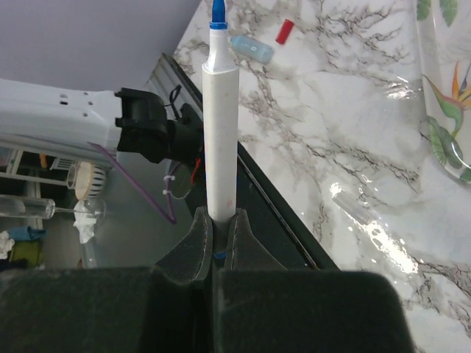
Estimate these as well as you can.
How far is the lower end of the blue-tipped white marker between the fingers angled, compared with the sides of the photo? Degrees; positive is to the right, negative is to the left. 1
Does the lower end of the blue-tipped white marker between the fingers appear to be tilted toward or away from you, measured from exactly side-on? away
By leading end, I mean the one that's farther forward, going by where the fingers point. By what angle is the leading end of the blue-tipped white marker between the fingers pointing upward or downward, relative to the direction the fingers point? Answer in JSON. {"direction": "up", "degrees": 75}
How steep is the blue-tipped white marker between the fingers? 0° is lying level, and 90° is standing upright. 31°
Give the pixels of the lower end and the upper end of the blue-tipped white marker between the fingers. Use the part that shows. [222, 234] and [219, 0]
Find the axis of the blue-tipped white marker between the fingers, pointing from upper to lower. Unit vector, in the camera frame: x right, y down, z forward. (-0.02, 0.83, 0.56)
